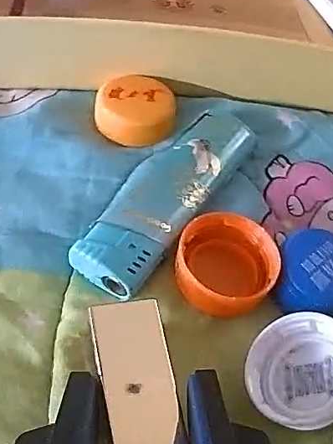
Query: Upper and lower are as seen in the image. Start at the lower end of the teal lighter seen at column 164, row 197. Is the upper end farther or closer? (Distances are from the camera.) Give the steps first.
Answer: Ends: upper column 239, row 109; lower column 90, row 285
Axis, lower to upper (right, down, forward): x=0.52, y=-0.64, z=0.56
Result: Farther.
